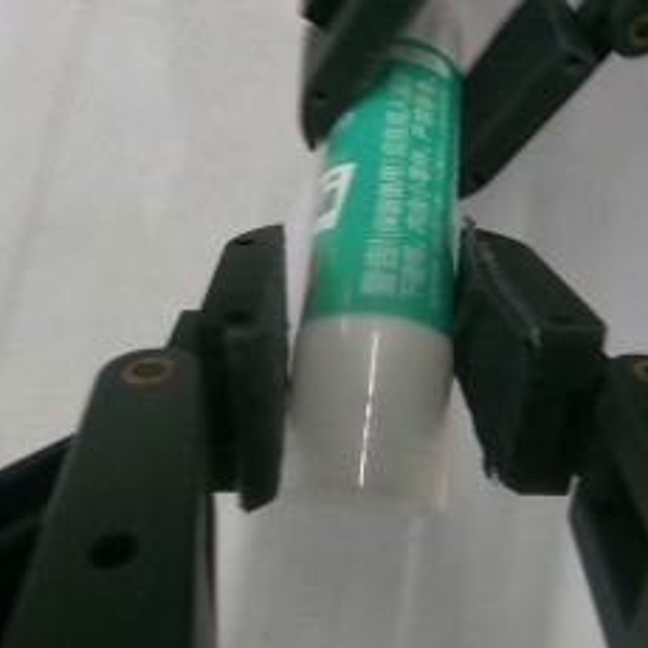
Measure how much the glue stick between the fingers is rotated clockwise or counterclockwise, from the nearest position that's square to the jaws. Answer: CW by 10 degrees.
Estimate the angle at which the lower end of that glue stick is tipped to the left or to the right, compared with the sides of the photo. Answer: Left by 7 degrees.
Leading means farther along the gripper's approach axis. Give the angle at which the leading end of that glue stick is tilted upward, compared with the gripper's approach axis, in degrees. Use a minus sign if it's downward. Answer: 53
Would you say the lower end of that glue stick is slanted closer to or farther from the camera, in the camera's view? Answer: Closer.
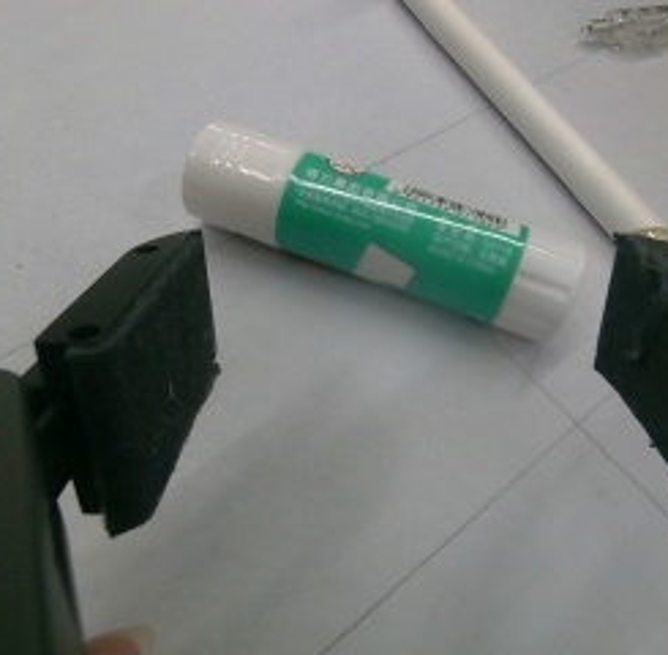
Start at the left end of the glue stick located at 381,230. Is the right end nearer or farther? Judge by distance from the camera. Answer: Nearer.
